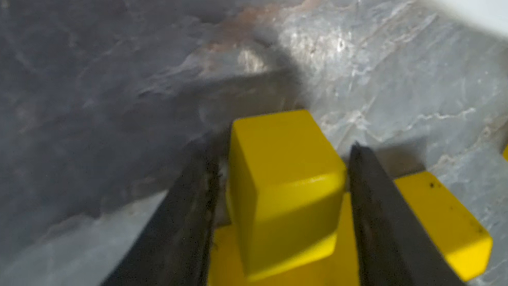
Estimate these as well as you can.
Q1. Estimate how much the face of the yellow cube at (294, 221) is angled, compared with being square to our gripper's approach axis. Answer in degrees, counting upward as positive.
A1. 13

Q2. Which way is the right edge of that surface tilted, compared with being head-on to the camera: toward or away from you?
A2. away

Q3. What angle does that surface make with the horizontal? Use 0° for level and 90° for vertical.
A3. 3°

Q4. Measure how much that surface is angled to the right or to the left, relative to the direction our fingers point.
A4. right by 19°

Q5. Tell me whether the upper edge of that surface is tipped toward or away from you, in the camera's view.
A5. toward

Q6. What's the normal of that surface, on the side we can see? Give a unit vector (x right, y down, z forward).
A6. [0.27, 0.59, -0.76]

